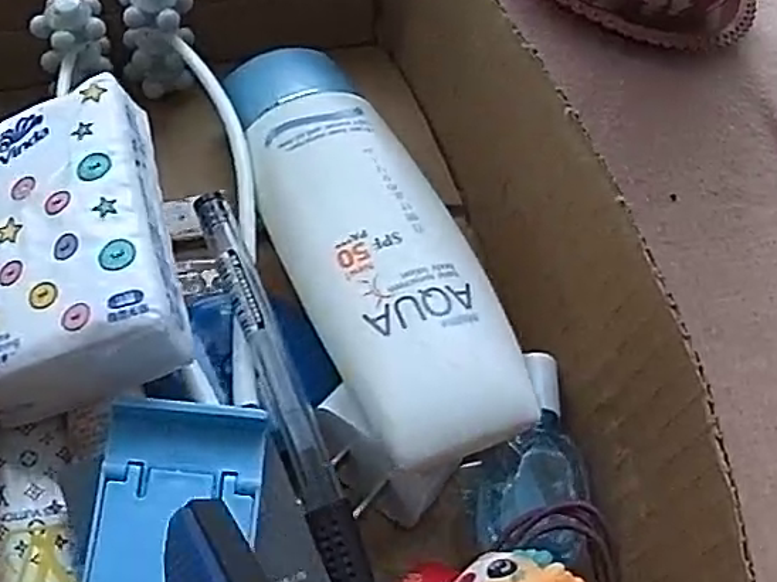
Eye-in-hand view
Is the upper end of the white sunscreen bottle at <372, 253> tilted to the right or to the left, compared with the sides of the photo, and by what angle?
To the left by 28°
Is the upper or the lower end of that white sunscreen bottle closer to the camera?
The lower end
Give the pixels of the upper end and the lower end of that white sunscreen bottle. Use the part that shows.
<255, 55> and <473, 459>
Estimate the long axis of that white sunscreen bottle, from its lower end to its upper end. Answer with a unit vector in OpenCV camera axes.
(-0.40, -0.72, 0.57)
